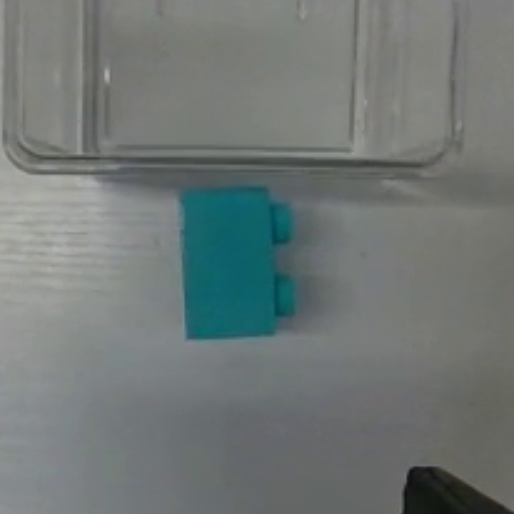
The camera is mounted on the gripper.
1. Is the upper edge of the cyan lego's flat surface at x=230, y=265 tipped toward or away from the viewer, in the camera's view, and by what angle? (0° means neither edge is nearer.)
toward the viewer by 3°
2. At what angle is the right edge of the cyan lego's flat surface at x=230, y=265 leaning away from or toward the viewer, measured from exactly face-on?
0°
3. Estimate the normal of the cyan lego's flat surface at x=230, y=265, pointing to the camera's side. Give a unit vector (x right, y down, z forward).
x=0.03, y=0.04, z=-1.00
